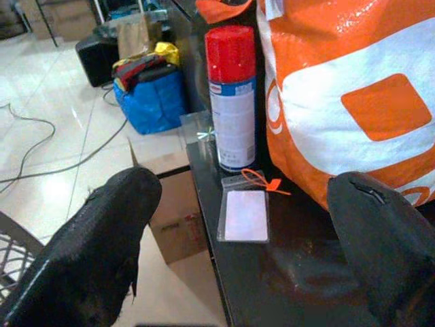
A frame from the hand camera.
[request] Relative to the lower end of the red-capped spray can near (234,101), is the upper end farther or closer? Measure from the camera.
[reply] Closer
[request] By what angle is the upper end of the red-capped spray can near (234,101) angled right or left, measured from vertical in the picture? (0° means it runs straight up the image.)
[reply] 3 degrees left
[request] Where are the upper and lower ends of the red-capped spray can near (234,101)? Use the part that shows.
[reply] (229,25) and (238,171)
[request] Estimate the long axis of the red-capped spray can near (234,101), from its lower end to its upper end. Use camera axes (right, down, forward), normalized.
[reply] x=-0.09, y=-0.80, z=-0.60
